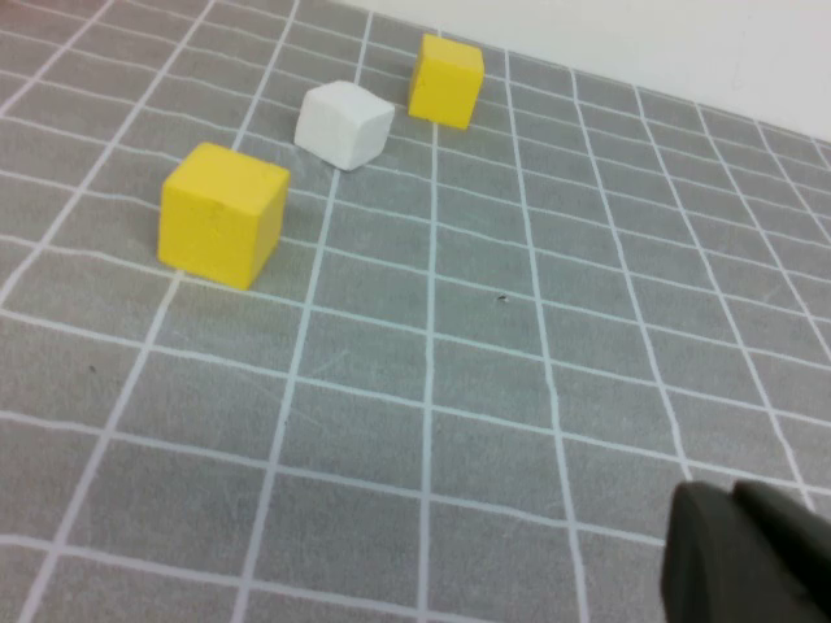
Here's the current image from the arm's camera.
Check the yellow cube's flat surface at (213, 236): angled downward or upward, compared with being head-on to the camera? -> down
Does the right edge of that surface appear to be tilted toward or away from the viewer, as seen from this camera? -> toward
